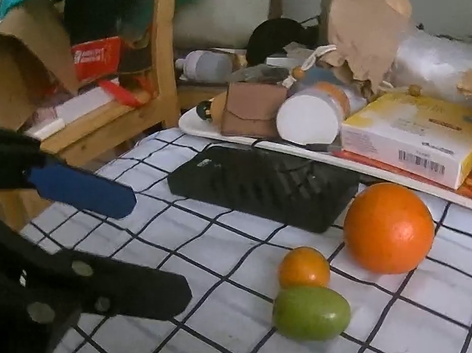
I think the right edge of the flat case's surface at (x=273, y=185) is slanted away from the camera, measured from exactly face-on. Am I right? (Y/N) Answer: N
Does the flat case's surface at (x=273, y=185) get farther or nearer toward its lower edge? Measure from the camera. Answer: nearer
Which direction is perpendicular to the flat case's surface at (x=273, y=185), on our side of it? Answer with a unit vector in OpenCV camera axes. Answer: x=-0.19, y=-0.79, z=-0.59
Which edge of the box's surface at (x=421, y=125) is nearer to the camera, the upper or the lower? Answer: the lower edge
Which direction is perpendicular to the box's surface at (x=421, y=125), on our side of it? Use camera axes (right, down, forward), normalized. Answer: x=-0.25, y=-0.79, z=-0.56
